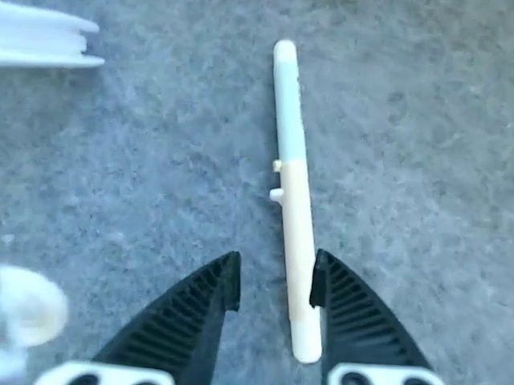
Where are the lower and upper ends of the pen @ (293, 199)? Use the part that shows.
(306, 363) and (281, 40)

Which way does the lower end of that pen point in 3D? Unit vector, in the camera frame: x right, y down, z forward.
(0.05, 0.96, -0.27)

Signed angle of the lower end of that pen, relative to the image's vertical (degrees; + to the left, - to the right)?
-4

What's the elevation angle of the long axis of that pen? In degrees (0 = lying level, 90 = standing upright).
0°.

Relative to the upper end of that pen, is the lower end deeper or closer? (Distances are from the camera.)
Closer.

